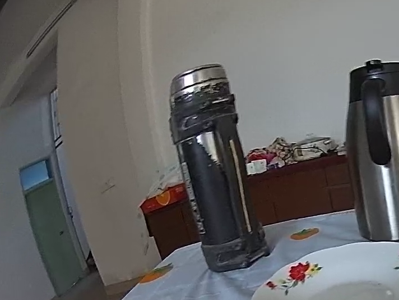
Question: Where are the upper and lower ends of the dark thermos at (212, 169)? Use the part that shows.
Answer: (197, 67) and (239, 270)

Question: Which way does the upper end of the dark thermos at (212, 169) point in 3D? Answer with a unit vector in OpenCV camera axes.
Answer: [-0.25, -0.97, 0.06]

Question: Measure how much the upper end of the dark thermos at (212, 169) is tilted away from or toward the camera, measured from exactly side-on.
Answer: 0 deg

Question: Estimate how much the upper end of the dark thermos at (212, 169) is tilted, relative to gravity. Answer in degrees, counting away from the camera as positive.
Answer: 1

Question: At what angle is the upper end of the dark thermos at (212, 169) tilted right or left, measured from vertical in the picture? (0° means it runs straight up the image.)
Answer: 12 deg left

